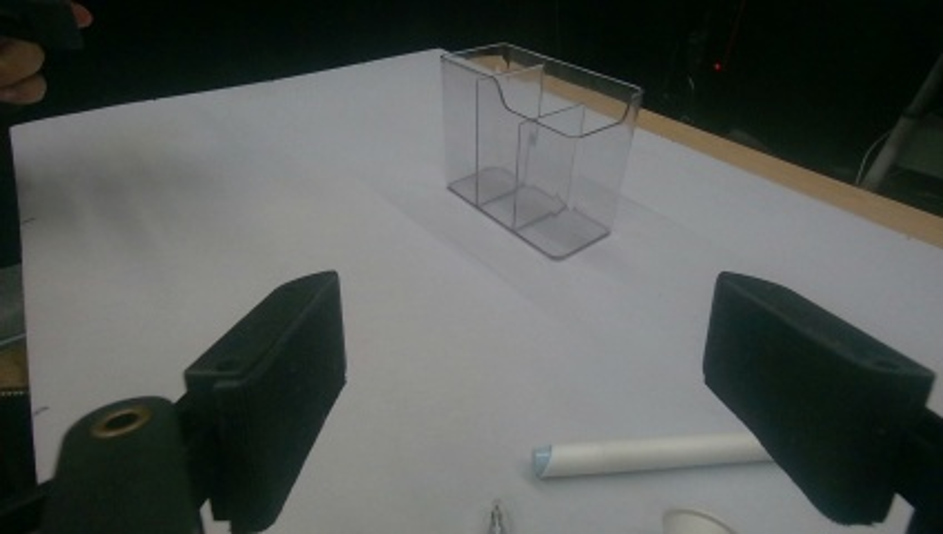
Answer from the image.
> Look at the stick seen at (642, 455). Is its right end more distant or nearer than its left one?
More distant.
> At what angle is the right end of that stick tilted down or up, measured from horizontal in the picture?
4 degrees up.
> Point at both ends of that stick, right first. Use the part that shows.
(767, 445) and (532, 463)
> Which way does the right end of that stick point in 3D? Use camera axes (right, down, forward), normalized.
x=0.99, y=-0.03, z=0.11
